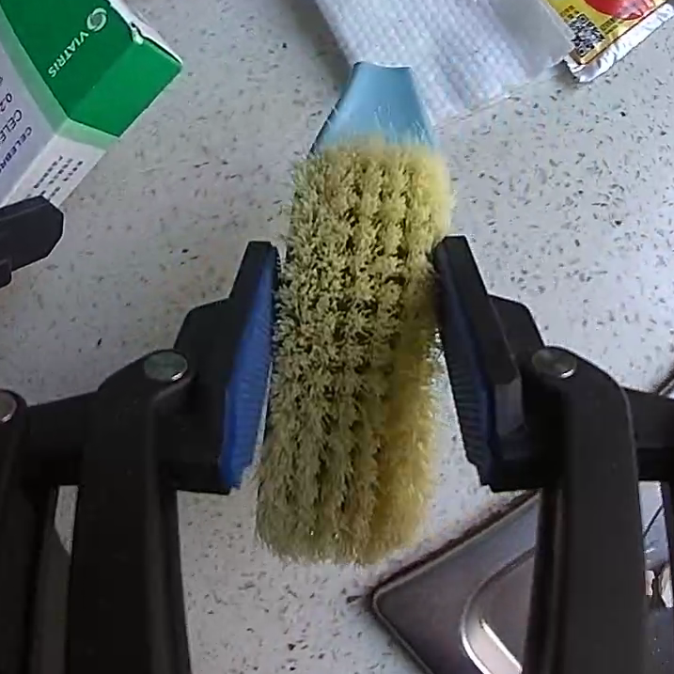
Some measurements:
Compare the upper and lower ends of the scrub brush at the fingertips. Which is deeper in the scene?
The upper end.
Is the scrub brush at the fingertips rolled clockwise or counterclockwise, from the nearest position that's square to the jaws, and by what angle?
8° clockwise.
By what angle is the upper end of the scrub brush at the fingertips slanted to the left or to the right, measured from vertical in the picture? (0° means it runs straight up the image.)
6° to the right.
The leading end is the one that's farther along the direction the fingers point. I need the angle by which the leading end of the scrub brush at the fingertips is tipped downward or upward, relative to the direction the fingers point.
48° upward.
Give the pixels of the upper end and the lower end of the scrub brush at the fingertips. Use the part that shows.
column 383, row 65 and column 328, row 563
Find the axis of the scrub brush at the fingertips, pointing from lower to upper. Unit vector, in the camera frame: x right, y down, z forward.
x=0.12, y=-0.99, z=0.08
